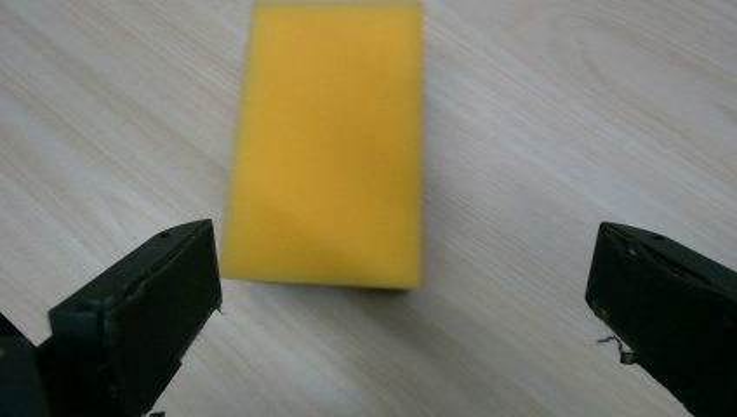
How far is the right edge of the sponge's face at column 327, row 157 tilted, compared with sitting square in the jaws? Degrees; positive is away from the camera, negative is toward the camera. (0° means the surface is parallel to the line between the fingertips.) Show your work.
Normal (right, down, forward): x=-0.04, y=-0.19, z=-0.98
Line between the fingertips: x=1.00, y=0.01, z=0.01
Result: -3
